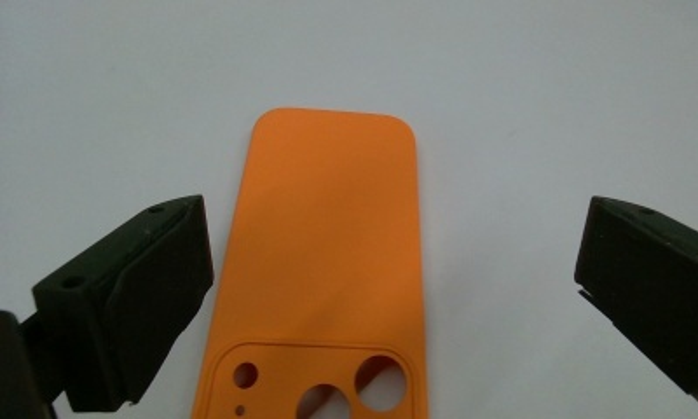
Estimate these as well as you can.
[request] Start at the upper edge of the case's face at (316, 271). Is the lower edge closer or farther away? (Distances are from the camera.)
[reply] Closer.
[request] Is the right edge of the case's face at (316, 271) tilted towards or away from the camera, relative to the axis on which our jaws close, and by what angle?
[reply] 5° away from the camera.
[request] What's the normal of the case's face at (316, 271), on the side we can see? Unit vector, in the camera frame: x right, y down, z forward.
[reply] x=0.04, y=-0.49, z=-0.87
